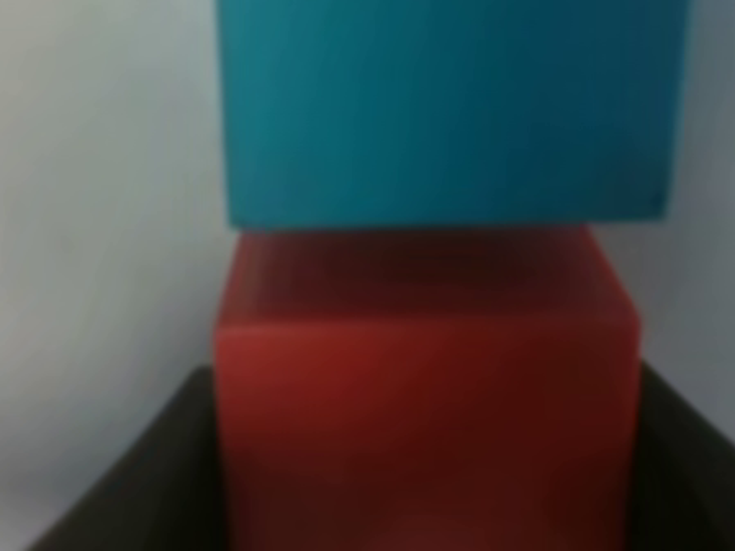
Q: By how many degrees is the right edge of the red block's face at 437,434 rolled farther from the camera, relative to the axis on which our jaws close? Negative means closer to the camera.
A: 2
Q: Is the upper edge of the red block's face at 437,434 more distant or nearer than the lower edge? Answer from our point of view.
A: Nearer.
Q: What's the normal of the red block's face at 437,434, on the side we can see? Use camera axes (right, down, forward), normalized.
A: x=0.06, y=0.33, z=-0.94
